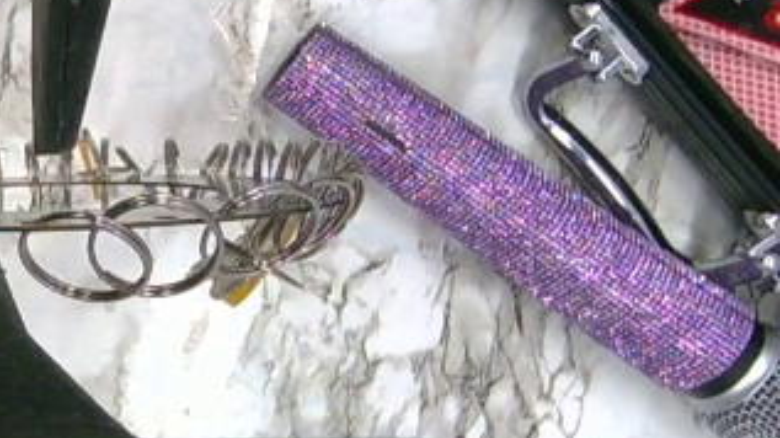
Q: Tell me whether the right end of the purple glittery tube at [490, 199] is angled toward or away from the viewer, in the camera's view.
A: away from the viewer
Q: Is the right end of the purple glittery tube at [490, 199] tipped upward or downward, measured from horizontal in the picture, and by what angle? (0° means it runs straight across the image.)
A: 36 deg downward
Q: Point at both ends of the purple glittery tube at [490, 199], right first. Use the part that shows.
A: [729, 372] and [292, 56]
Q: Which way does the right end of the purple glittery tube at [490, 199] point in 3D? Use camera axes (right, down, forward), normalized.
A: [0.77, 0.60, 0.21]
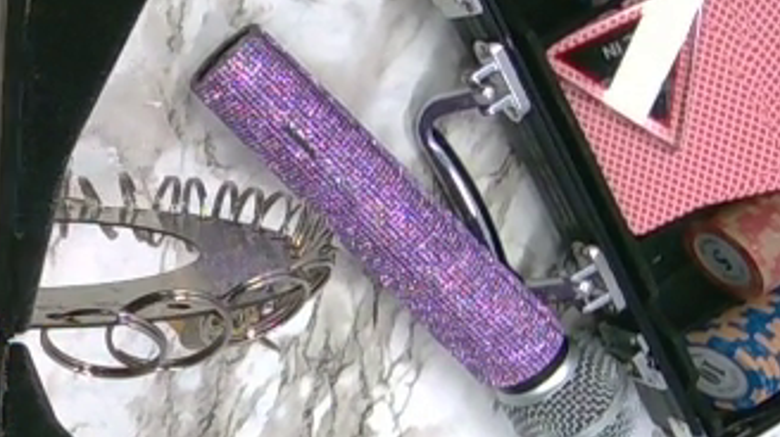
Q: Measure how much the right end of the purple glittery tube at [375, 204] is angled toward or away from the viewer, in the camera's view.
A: 22 deg away from the viewer
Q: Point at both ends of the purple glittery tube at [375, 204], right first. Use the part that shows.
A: [545, 374] and [220, 50]
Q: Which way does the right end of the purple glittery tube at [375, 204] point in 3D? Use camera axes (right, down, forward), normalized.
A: [0.63, 0.67, 0.38]
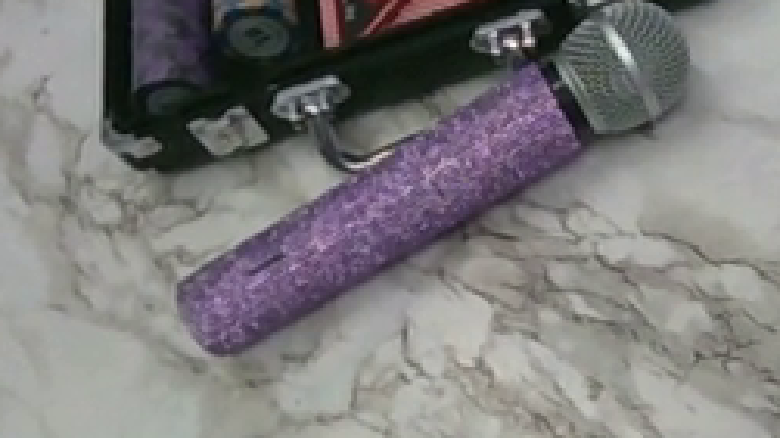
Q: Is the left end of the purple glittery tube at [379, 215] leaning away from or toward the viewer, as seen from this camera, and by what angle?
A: 10 deg away from the viewer
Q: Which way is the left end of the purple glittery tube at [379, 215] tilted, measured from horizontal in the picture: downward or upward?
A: downward
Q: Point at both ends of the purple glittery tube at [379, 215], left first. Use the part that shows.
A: [190, 331] and [563, 103]
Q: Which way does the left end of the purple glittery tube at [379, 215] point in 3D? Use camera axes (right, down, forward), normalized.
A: [-0.84, 0.52, 0.16]
